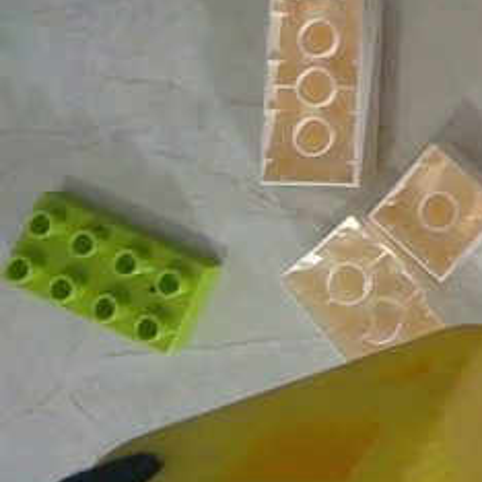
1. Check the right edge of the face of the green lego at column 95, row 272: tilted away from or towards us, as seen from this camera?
towards
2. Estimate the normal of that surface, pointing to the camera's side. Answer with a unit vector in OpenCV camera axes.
[-0.43, 0.08, -0.90]
